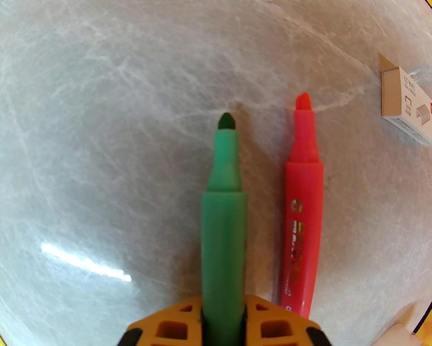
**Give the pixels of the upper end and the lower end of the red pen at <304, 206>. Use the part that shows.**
<300, 92> and <291, 318>

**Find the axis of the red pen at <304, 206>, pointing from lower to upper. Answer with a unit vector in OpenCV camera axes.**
[-0.04, -1.00, -0.08]

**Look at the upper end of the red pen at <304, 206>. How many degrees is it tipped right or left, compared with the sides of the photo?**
right by 2 deg

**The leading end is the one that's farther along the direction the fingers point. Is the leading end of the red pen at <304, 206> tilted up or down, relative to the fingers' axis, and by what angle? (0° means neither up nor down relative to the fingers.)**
up by 71 deg

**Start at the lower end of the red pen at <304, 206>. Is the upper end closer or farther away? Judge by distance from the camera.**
closer

